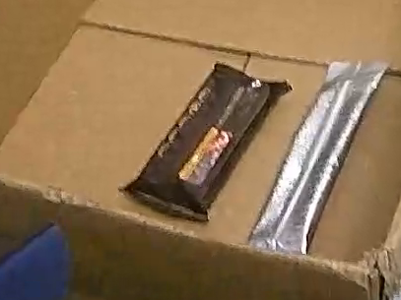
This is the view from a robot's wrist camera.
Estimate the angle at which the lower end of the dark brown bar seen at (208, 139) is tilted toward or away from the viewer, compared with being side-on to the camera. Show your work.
Ends: lower (157, 216); upper (259, 62)
Axis, upper to lower (right, down, forward): (-0.47, 0.71, -0.52)
Result: 33° toward the viewer
